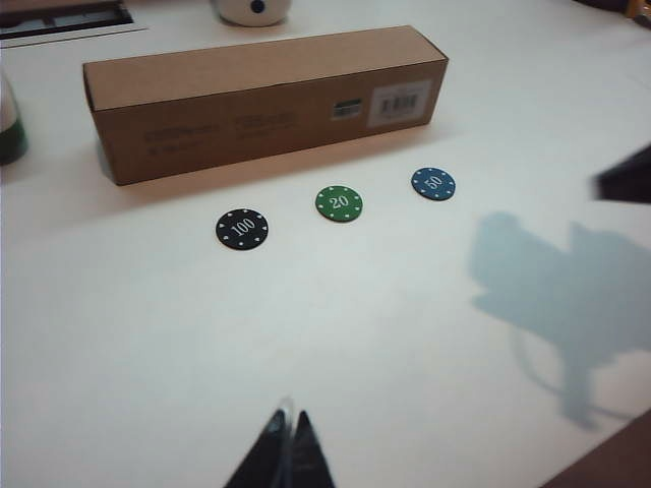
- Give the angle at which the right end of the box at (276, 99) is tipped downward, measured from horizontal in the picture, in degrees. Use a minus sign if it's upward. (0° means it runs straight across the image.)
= -10
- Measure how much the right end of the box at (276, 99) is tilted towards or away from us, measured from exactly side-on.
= 19 deg away from us
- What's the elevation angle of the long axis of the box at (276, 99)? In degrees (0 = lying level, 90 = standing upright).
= 0 deg
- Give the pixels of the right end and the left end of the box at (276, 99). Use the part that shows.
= (447, 69) and (96, 130)
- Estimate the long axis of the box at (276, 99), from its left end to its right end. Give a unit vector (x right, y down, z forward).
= (0.91, -0.27, 0.32)
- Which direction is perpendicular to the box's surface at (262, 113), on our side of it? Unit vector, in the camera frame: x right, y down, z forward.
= (0.40, 0.71, -0.58)
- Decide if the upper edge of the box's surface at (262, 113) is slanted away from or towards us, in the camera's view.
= towards us
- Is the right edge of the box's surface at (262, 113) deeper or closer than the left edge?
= deeper
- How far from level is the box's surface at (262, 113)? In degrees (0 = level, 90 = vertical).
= 88 deg
